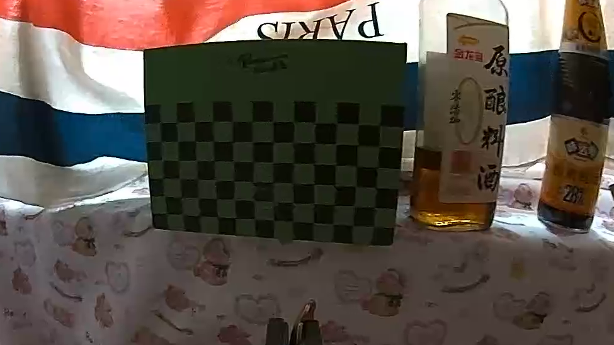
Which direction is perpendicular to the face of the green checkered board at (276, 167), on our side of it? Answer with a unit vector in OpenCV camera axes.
x=-0.12, y=0.23, z=-0.97

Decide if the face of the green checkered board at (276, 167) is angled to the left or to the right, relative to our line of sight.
to the left

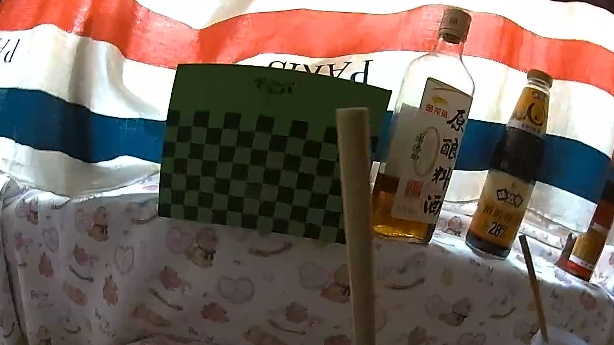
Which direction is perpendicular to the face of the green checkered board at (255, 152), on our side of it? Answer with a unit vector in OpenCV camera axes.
x=-0.05, y=0.13, z=-0.99

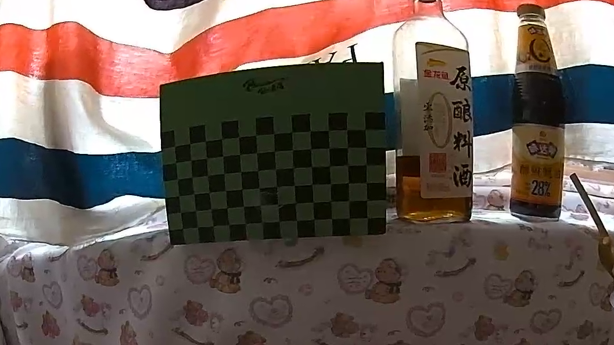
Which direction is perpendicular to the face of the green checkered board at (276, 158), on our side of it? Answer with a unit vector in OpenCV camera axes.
x=-0.07, y=0.06, z=-1.00

